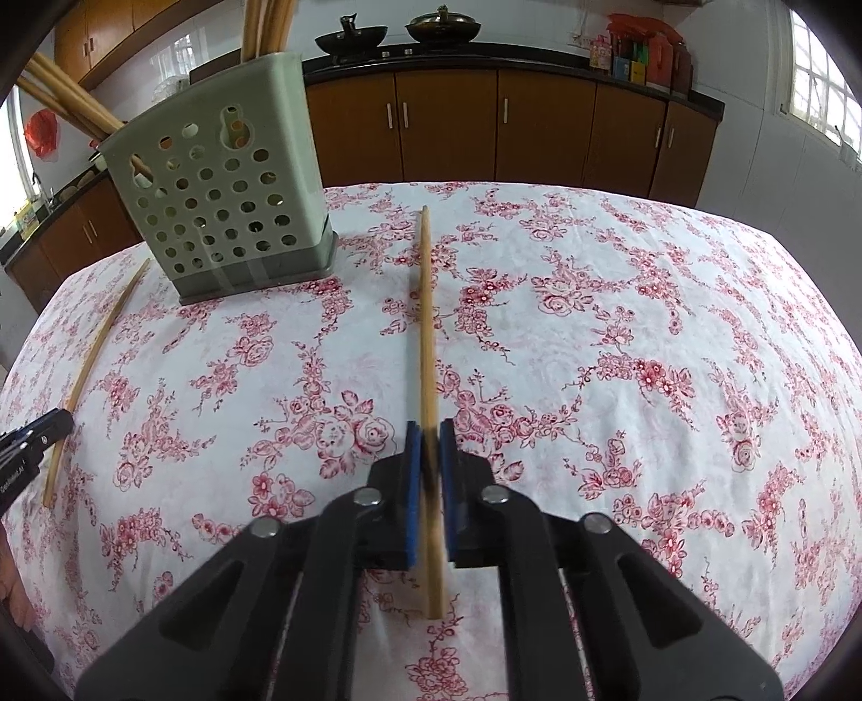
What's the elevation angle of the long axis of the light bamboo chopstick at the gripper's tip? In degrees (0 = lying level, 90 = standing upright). 0°
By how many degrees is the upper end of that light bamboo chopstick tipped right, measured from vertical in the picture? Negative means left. -1
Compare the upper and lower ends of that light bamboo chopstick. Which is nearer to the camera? the lower end
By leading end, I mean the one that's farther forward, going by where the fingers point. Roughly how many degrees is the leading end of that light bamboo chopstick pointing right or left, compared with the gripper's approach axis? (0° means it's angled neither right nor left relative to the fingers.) 2° left
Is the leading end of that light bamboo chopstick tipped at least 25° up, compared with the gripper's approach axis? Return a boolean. true
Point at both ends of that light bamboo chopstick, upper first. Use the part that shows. column 424, row 206 and column 434, row 619
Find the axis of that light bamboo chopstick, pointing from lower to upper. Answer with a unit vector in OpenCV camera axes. [-0.03, -0.77, 0.64]
